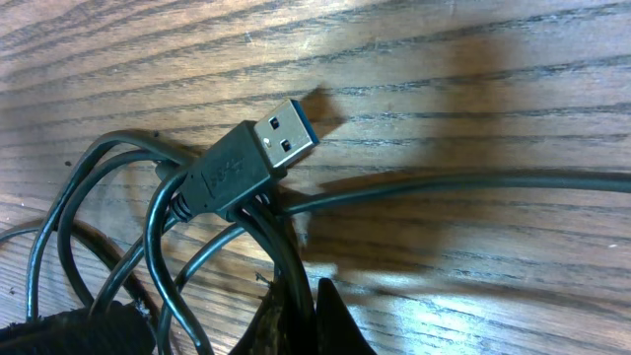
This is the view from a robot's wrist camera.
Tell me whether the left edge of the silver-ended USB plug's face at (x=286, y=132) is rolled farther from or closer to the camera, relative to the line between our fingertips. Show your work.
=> Normal (right, down, forward): [-0.23, 0.05, -0.97]
Line between the fingertips: [1.00, 0.01, 0.00]
Result: farther
